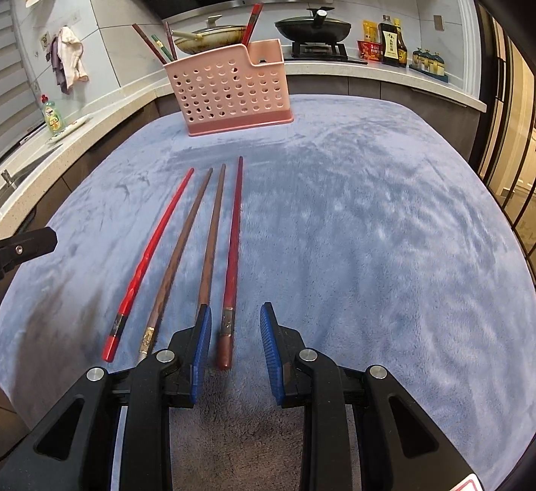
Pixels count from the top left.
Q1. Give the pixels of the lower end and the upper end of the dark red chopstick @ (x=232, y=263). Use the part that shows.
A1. (x=224, y=369) and (x=241, y=156)

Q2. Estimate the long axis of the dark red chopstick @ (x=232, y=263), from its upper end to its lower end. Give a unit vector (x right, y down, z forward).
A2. x=0.03, y=0.75, z=-0.66

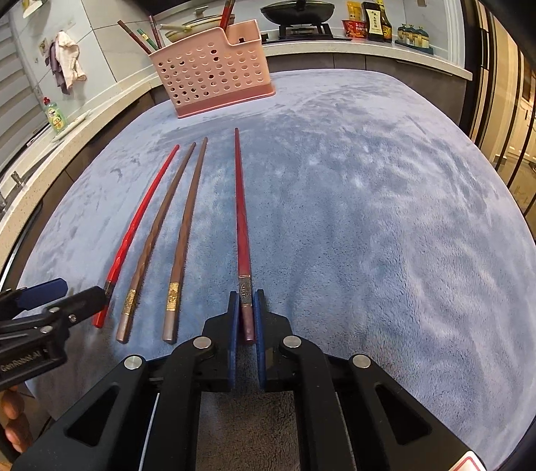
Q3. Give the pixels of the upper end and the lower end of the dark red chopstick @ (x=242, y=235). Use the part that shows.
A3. (x=236, y=128) and (x=248, y=341)

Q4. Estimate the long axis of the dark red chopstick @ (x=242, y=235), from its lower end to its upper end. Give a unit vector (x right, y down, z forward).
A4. x=-0.11, y=-0.77, z=0.63

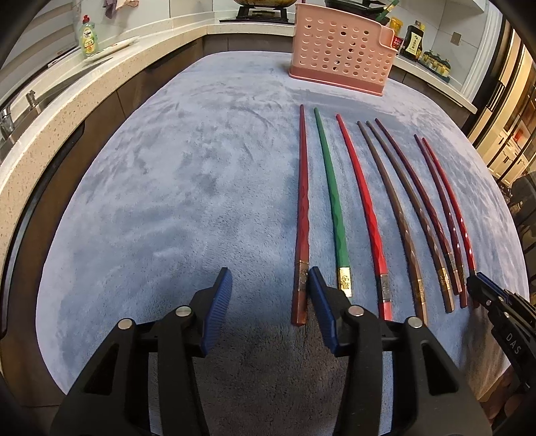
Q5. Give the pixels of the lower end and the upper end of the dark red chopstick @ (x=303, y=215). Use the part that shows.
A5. (x=297, y=326) and (x=301, y=105)

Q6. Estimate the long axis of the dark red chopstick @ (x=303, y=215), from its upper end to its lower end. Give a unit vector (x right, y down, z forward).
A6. x=-0.11, y=0.84, z=-0.52

